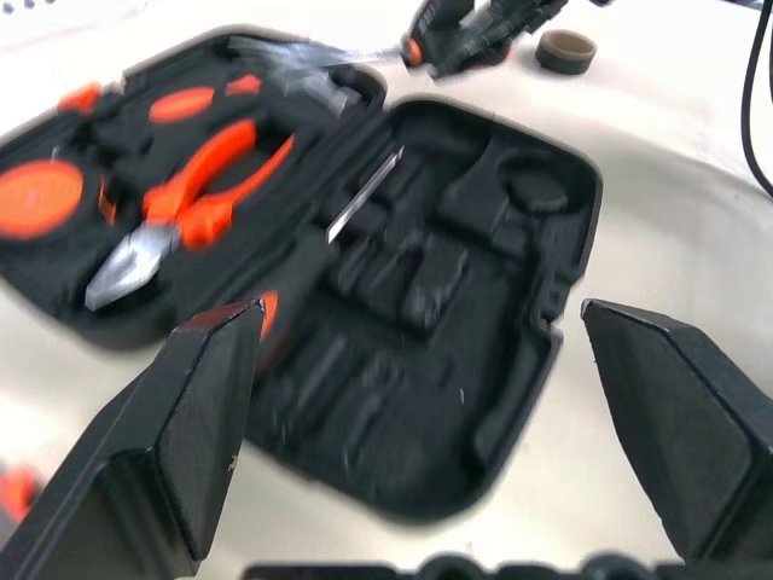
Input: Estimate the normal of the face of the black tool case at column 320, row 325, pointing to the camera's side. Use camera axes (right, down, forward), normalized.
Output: [0.18, -0.55, -0.82]
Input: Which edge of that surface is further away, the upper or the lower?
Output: Upper
